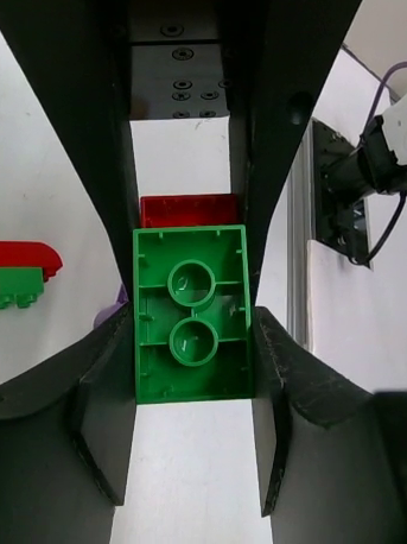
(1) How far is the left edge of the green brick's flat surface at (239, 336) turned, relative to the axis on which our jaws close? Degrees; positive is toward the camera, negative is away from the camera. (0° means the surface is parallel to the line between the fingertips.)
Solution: 3
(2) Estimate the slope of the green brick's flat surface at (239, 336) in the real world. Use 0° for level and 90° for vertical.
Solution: 35°
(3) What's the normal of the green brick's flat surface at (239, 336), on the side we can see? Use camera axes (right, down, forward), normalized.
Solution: (0.03, -0.18, -0.98)
